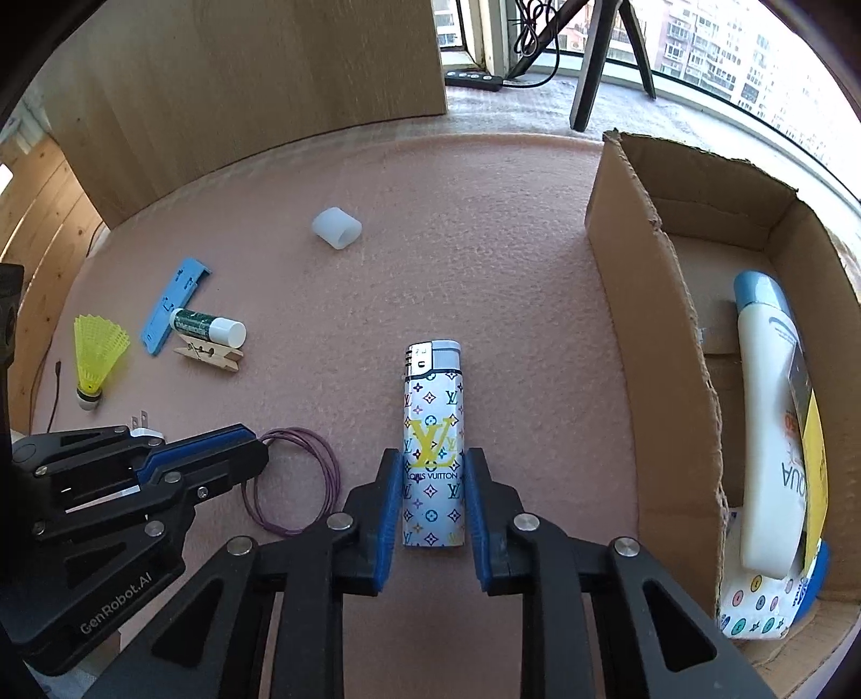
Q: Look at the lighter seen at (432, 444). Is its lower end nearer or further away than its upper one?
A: nearer
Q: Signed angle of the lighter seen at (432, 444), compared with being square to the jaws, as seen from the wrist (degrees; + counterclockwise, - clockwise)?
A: -1
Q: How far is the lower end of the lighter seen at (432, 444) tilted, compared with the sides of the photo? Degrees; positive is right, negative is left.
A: -1
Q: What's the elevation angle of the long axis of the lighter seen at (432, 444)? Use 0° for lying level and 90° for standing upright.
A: 2 degrees
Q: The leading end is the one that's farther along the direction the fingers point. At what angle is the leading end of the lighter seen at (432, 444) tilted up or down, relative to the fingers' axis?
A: up by 53 degrees
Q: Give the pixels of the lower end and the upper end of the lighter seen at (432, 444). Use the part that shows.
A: (430, 547) and (434, 340)
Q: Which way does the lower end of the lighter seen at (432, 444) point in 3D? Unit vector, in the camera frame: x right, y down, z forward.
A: x=-0.02, y=0.90, z=-0.44
